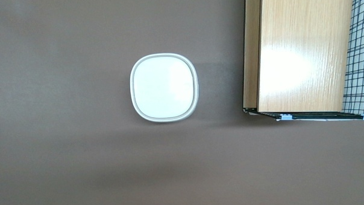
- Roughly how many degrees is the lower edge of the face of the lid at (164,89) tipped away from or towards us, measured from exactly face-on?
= towards by 4°
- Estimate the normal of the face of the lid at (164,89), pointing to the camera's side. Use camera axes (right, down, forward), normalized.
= [-0.02, -0.02, -1.00]
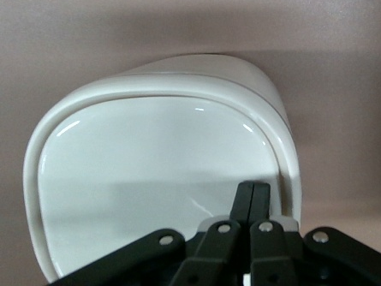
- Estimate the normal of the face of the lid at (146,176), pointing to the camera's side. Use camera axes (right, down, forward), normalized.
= [-0.19, 0.42, -0.89]
